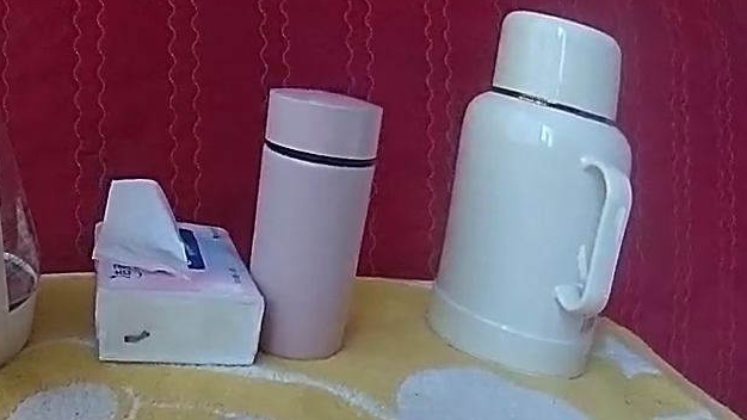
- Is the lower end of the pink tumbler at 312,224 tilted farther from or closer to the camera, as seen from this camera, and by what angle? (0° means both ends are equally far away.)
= 18° farther from the camera
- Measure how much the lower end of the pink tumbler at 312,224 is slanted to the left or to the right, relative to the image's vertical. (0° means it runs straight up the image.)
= 5° to the left
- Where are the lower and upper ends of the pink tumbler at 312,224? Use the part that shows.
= 298,360 and 323,90
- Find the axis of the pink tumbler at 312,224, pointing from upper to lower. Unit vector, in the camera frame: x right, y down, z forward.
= [-0.14, 0.95, 0.27]
